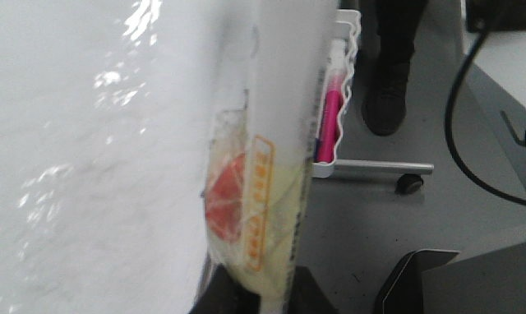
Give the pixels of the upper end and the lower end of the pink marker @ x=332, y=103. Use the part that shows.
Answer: x=341, y=39 and x=324, y=162
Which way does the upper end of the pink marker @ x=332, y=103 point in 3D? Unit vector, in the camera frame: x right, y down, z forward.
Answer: (0.19, -0.80, 0.57)
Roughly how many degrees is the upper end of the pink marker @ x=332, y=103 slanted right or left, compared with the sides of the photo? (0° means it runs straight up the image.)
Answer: 8° right
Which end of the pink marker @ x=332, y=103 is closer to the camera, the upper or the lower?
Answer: lower
